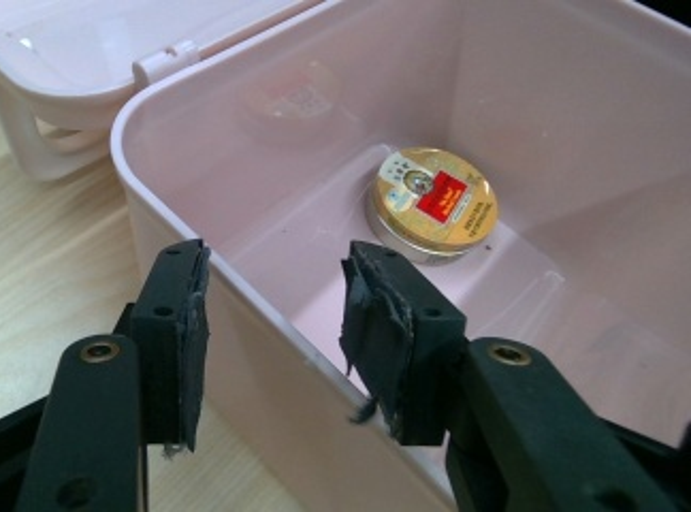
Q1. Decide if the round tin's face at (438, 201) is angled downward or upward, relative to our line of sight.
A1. Upward.

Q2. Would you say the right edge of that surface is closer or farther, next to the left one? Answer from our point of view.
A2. Farther.

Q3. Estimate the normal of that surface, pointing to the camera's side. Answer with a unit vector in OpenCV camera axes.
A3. x=0.28, y=-0.49, z=-0.83

